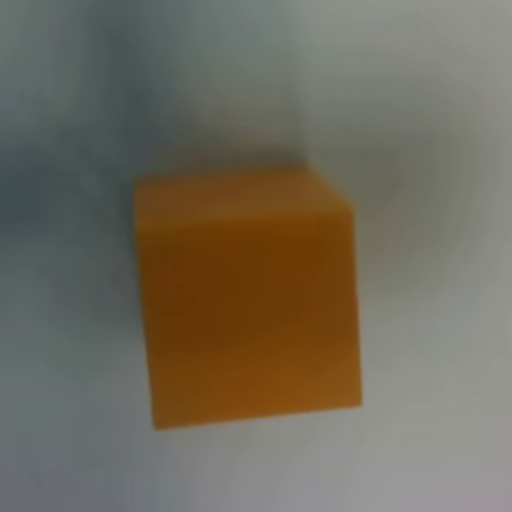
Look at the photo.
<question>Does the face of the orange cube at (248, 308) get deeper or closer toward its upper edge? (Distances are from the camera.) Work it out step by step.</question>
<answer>Normal (right, down, forward): (0.20, 0.26, -0.94)
Result: closer</answer>
